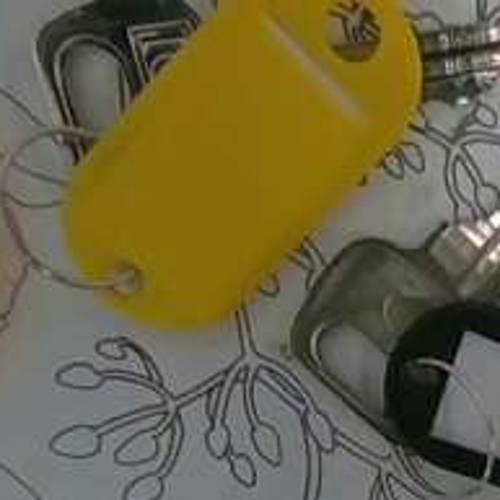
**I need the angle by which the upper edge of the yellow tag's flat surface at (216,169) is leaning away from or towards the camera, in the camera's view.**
3° towards the camera

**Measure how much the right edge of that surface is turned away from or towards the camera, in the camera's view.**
9° towards the camera

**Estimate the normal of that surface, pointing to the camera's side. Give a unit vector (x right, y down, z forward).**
x=-0.13, y=0.11, z=-0.99

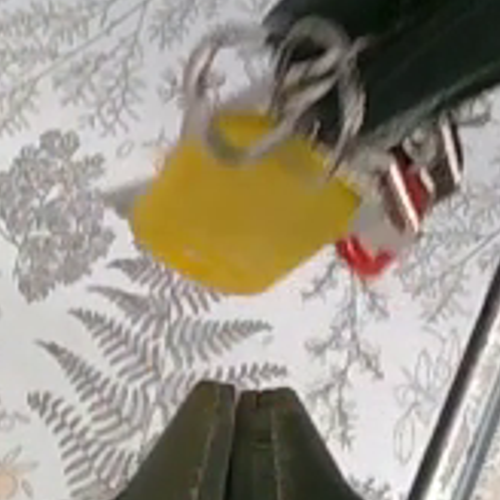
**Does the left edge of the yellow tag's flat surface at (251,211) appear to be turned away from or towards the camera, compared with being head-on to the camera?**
away from the camera

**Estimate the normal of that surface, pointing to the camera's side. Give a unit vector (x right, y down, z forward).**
x=-0.21, y=0.80, z=-0.56

